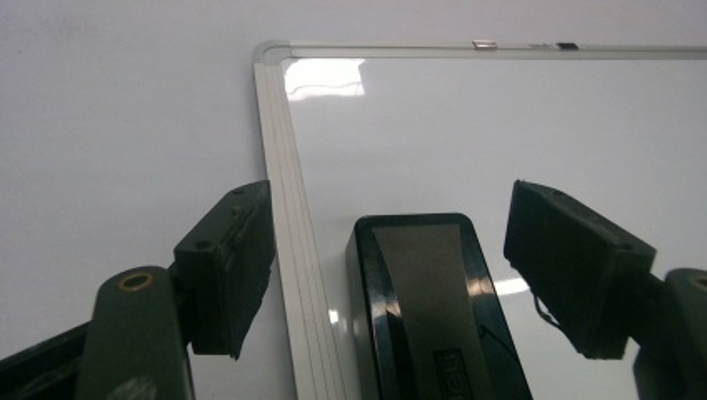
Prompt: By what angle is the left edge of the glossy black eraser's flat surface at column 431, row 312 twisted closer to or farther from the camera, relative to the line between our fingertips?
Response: Closer by 8 degrees

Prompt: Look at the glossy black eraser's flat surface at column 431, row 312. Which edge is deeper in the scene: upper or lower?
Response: Upper

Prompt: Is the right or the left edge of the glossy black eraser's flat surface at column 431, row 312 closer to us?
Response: Left

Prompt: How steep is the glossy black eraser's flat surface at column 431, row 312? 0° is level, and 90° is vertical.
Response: 0 degrees

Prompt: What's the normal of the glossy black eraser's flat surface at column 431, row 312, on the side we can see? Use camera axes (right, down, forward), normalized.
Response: [0.14, -0.55, -0.82]

